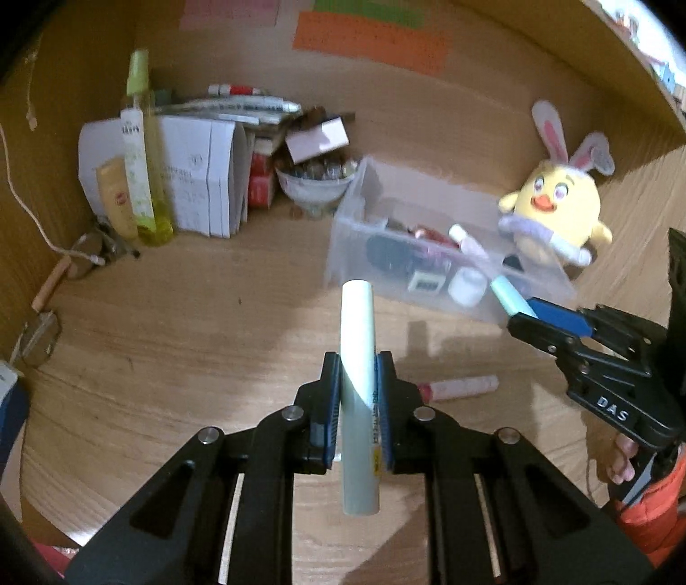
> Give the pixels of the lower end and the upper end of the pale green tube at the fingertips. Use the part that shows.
(363, 515) and (356, 280)
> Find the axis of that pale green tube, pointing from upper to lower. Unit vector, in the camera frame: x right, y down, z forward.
x=0.00, y=0.85, z=-0.52
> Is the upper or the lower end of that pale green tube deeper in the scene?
upper
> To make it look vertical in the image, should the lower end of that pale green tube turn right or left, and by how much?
turn it 2 degrees left
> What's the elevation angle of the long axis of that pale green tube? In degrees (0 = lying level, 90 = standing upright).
12 degrees
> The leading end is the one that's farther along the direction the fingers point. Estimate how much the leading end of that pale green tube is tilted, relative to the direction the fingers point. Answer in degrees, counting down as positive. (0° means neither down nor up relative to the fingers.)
-43
